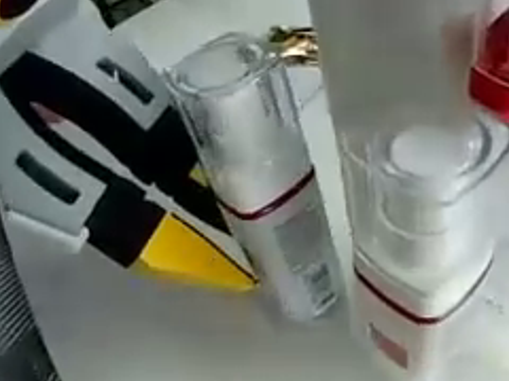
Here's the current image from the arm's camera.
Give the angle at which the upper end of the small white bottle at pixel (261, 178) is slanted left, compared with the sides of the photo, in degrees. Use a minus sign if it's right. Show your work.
Ends: upper (214, 38); lower (314, 317)
Result: 20
